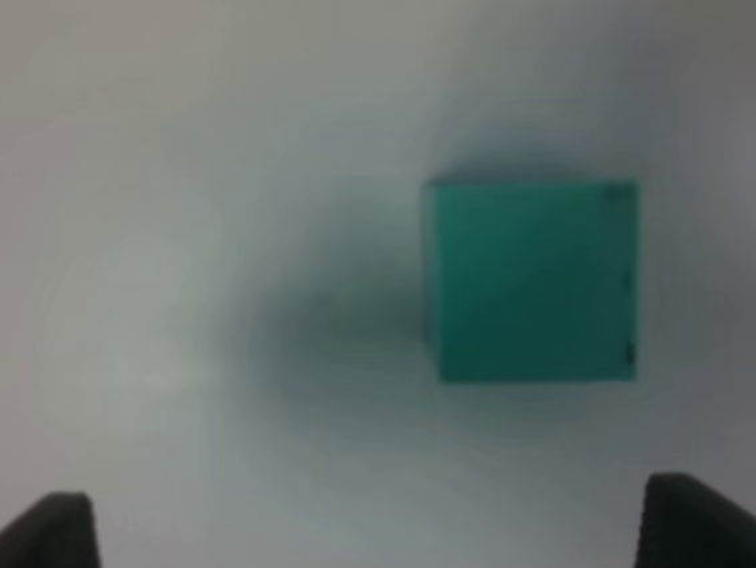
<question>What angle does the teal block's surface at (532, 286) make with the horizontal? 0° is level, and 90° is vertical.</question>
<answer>4°.</answer>
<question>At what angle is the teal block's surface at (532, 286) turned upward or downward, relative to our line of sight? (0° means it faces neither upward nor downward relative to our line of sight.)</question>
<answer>3° downward.</answer>
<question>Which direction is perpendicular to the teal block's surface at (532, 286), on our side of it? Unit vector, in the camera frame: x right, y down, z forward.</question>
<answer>x=-0.01, y=0.04, z=-1.00</answer>
